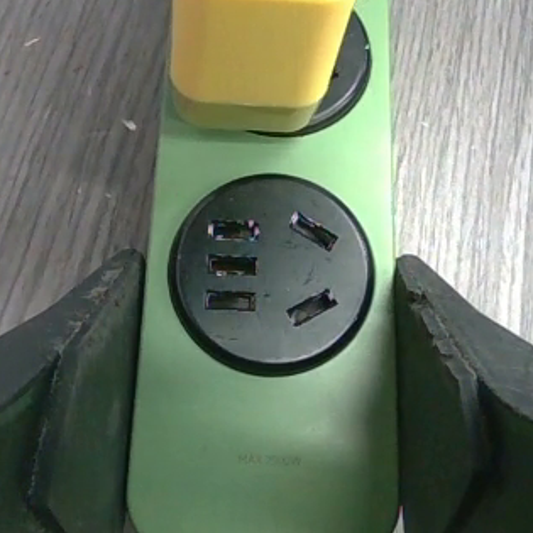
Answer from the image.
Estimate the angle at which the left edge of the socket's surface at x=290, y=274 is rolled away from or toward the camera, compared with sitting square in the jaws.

toward by 6 deg

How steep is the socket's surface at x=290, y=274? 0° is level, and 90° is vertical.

3 deg

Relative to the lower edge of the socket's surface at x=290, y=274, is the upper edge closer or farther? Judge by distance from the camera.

farther

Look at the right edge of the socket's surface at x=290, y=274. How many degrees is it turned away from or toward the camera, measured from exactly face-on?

away by 8 deg

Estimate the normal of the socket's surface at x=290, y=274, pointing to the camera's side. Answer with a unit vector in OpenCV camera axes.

x=0.10, y=-0.23, z=-0.97

